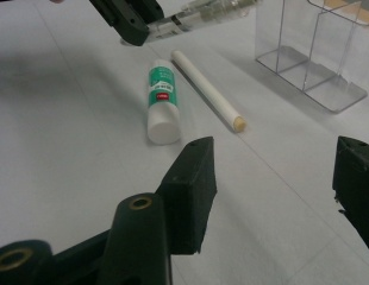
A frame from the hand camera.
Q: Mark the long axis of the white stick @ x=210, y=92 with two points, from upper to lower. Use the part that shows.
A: x=173, y=51 and x=243, y=129
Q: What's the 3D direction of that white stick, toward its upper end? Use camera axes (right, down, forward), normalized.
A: x=-0.39, y=-0.63, z=0.68
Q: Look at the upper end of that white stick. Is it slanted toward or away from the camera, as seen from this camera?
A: away from the camera
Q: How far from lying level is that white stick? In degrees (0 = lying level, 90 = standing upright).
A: 1 degree
